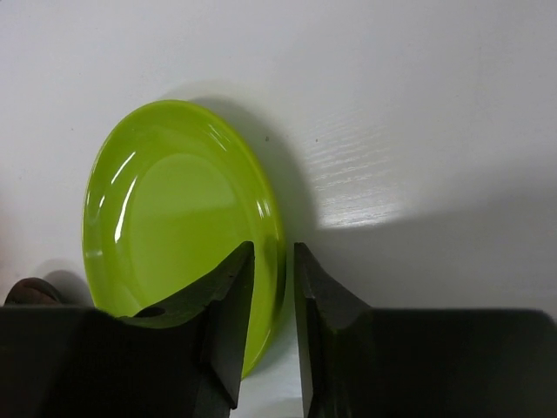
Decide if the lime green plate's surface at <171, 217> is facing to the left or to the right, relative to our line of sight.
to the left
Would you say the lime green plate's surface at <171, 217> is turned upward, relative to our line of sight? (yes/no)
no
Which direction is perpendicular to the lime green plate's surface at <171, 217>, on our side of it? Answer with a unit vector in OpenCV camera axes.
(-0.55, 0.09, -0.83)
